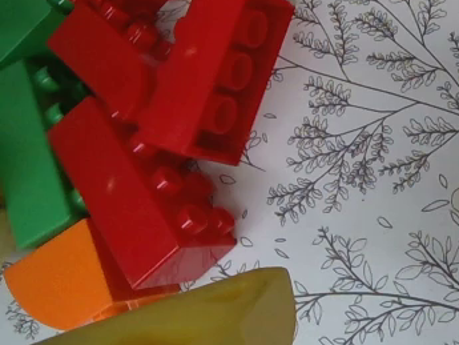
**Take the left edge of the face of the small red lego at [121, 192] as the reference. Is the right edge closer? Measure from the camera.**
yes

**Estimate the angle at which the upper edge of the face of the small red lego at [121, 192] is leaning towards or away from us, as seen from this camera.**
8 deg away

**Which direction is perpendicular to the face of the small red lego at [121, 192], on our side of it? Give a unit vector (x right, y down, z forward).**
x=-0.52, y=-0.12, z=-0.85

